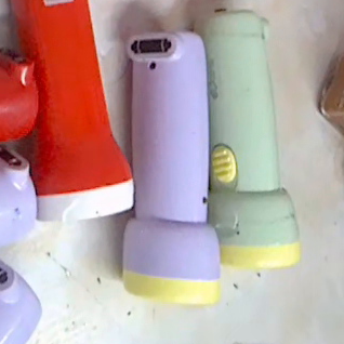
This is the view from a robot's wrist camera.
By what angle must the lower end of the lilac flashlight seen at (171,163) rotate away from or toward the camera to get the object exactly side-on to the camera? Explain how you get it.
Ends: lower (171,302); upper (171,31)
Axis, upper to lower (right, down, forward): (-0.03, 1.00, -0.06)
Result: turn it away from the camera by 4°

